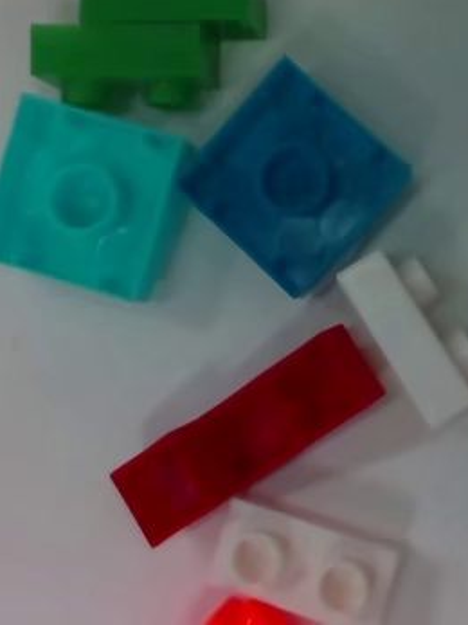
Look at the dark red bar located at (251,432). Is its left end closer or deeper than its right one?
deeper
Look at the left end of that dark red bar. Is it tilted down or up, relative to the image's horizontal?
down
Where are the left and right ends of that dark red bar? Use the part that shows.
(132,513) and (363,356)
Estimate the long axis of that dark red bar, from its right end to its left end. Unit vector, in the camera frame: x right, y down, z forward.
x=-0.81, y=0.55, z=0.20
